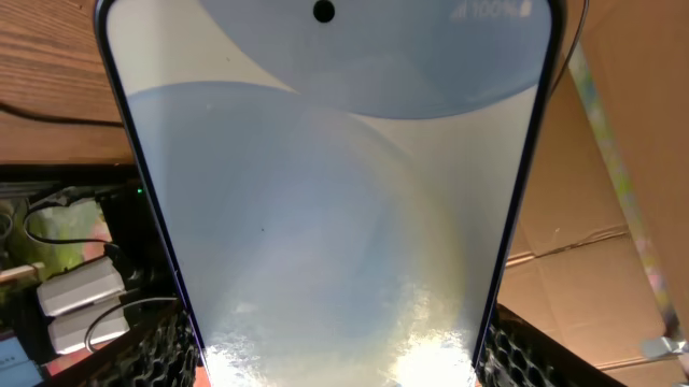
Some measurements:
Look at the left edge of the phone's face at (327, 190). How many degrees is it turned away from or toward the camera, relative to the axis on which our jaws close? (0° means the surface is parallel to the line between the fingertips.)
1° away from the camera

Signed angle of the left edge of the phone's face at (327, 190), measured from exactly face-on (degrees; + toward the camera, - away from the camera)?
-4

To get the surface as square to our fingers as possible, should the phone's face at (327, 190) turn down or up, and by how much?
0°

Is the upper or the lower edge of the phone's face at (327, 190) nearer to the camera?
the upper edge

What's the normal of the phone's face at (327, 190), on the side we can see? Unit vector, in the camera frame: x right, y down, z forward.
[-0.02, 0.44, -0.90]

